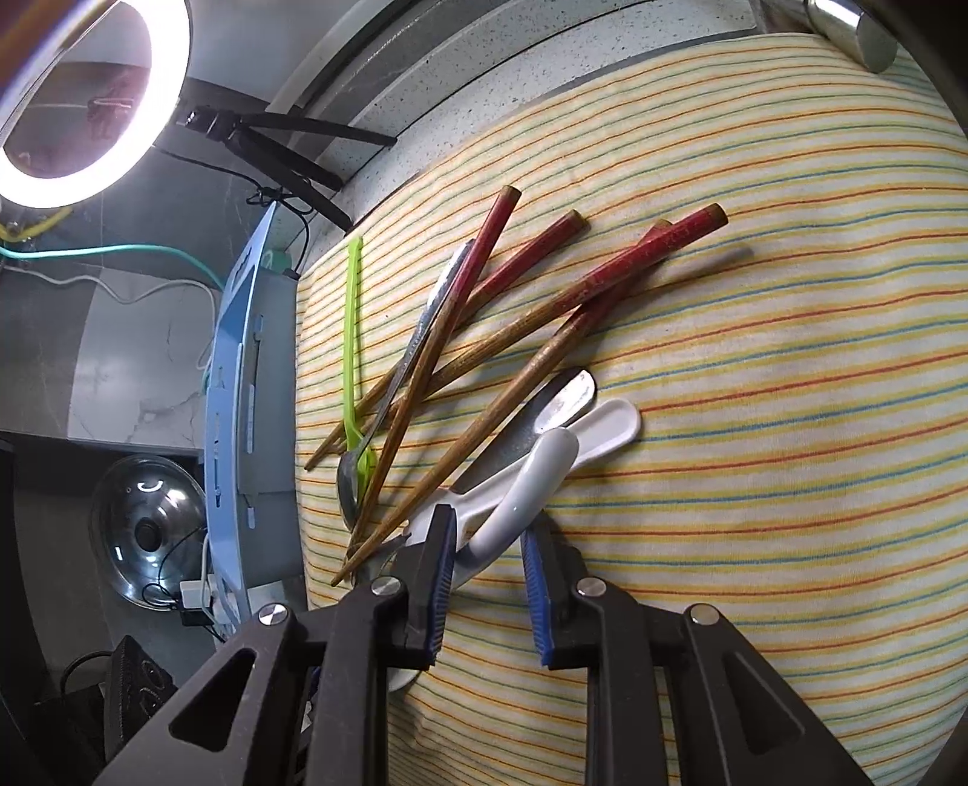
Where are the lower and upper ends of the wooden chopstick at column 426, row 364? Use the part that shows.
column 352, row 547 and column 513, row 187
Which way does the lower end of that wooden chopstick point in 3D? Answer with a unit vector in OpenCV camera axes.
[-0.44, 0.83, 0.34]
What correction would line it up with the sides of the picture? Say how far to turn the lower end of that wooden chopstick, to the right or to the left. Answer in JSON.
{"turn": "right", "degrees": 24}
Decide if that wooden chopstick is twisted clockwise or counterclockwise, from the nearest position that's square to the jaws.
CW
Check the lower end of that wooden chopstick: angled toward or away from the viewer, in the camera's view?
away
